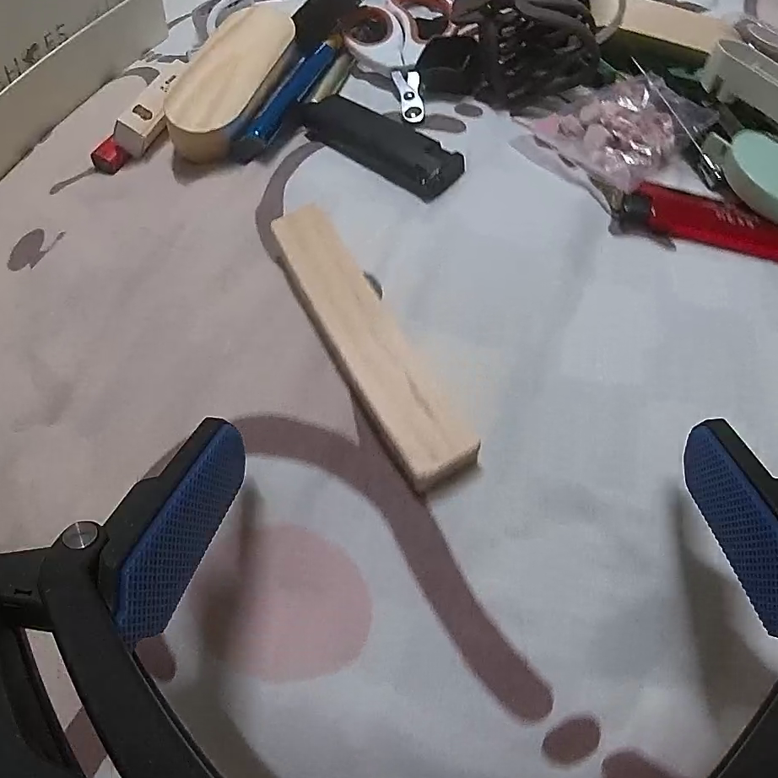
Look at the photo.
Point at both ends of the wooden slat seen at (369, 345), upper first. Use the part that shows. (290, 211) and (454, 475)
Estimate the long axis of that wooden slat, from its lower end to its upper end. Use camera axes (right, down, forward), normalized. (-0.48, -0.77, 0.41)
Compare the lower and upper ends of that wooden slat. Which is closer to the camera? lower
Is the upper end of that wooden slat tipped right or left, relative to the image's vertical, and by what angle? 32° left
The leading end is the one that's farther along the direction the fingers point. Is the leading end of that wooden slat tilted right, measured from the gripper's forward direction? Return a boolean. false
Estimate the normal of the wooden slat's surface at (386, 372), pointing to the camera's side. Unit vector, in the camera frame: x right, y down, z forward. (-0.08, -0.43, -0.90)
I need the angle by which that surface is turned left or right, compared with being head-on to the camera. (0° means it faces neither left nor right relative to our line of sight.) 5° left
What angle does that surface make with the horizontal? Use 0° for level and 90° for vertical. 3°
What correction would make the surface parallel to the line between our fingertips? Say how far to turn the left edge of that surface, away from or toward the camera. turn it 3° away from the camera
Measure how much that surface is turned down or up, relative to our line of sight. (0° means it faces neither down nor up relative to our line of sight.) 27° up
